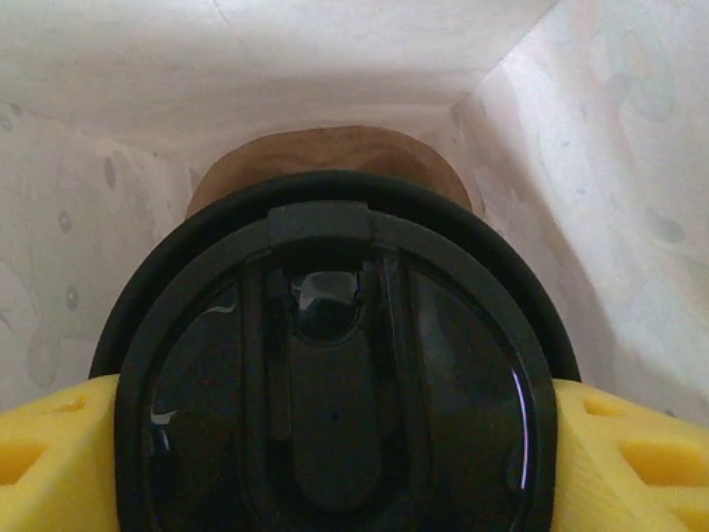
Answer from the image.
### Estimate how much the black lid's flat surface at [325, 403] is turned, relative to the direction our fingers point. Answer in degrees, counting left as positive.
-5

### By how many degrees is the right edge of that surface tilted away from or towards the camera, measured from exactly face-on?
3° away from the camera

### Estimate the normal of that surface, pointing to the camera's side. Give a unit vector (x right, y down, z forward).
x=0.10, y=-0.19, z=-0.98

